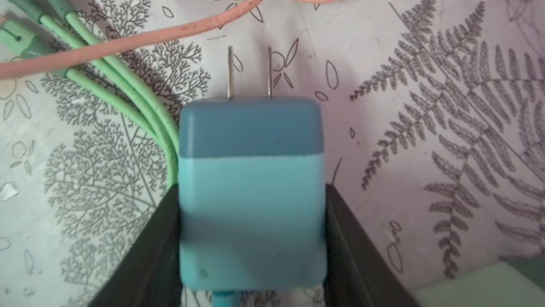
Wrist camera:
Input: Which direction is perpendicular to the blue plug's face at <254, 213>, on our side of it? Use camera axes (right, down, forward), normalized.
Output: [0.07, 0.22, -0.97]
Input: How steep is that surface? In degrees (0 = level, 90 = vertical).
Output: 4°
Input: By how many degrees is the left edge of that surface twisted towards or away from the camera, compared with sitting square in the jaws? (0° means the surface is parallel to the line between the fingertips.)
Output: 0°
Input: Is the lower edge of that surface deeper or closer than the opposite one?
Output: deeper
